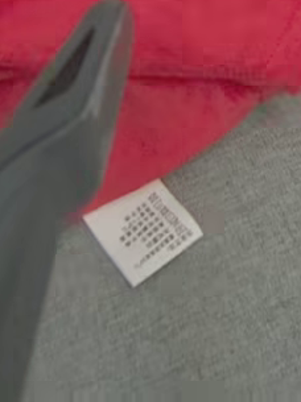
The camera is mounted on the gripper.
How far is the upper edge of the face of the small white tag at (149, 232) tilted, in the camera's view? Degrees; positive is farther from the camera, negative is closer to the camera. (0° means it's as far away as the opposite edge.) 25
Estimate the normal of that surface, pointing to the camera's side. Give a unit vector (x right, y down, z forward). x=-0.13, y=-0.45, z=-0.88
